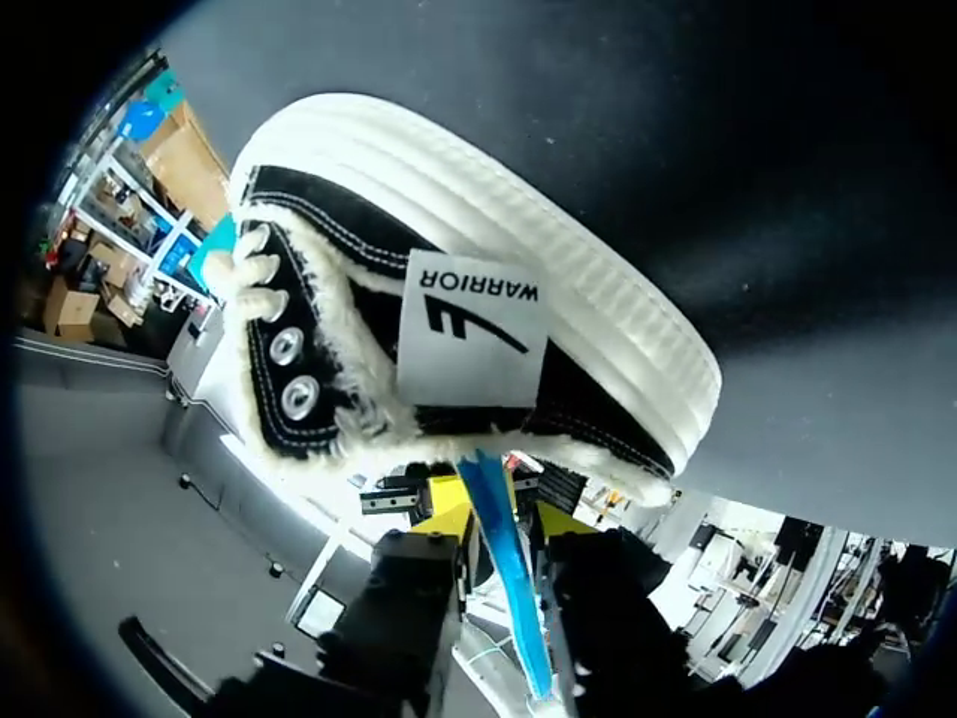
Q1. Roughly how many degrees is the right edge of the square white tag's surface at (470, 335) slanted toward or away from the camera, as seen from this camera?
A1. away by 5 degrees

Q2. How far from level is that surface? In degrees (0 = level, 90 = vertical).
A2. 81 degrees

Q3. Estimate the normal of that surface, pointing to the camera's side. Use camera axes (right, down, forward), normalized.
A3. [0.12, 0.03, -0.99]

